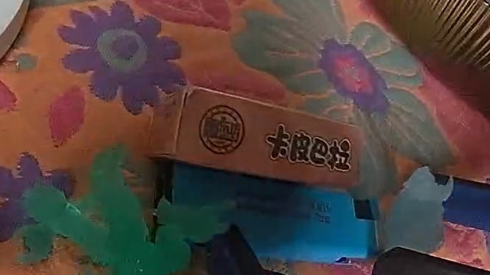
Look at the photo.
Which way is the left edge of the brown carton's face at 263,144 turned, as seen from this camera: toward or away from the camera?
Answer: toward the camera
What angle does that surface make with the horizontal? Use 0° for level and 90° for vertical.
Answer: 26 degrees
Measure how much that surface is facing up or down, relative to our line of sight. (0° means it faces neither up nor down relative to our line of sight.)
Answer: up by 8 degrees
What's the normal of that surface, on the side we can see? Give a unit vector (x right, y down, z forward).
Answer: (0.38, -0.13, -0.92)
